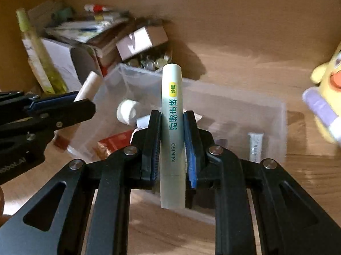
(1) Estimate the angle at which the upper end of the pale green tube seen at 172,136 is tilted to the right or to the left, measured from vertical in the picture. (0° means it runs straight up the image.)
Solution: 1° left
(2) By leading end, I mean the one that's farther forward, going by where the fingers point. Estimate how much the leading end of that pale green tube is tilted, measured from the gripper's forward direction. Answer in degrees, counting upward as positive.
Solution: 44
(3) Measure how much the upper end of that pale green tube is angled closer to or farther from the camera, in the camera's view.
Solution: 13° farther
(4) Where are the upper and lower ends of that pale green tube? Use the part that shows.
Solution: 170,63 and 174,208
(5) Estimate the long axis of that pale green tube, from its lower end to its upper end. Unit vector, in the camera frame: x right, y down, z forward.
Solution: [-0.02, -0.97, 0.24]
